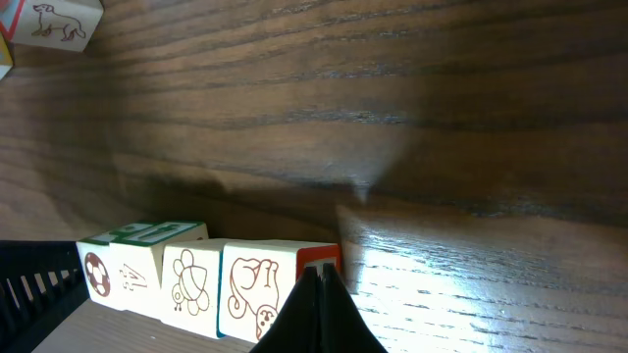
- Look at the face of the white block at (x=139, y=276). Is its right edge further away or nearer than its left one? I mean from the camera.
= Nearer
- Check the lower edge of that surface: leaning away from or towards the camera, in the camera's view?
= Away
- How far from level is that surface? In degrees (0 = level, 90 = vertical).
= 4 degrees
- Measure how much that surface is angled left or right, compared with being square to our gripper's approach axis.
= Left by 28 degrees
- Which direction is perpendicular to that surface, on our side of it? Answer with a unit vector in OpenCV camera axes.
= [-0.45, 0.13, -0.88]
